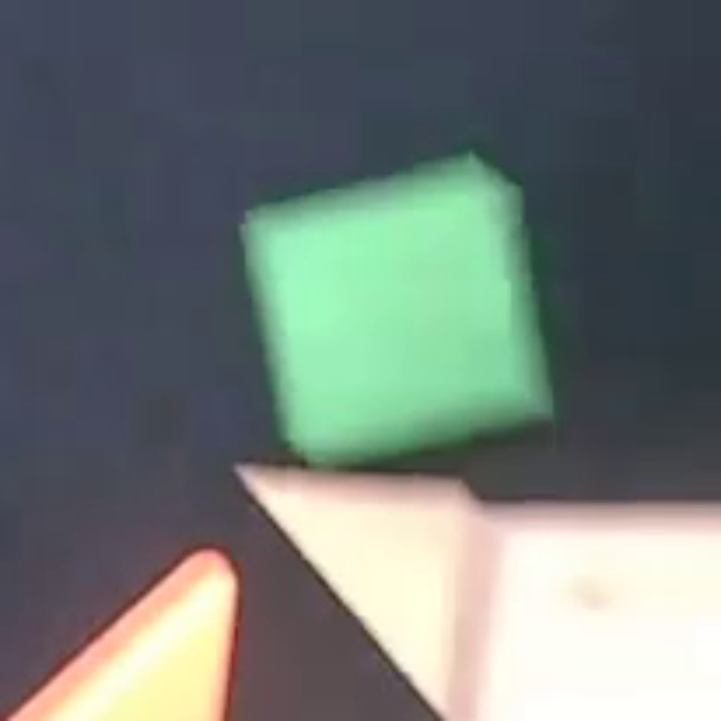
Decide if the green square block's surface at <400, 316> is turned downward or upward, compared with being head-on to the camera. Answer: Up
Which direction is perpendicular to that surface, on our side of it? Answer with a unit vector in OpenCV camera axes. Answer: x=0.10, y=-0.34, z=-0.94
